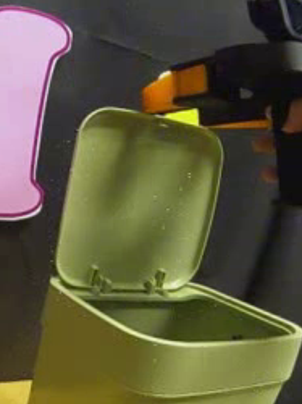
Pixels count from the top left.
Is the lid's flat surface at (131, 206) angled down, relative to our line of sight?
Yep

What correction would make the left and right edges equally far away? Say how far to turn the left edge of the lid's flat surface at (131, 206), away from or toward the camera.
Turn it 37 degrees away from the camera

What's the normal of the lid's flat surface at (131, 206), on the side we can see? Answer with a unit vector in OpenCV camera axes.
(0.62, 0.18, -0.77)

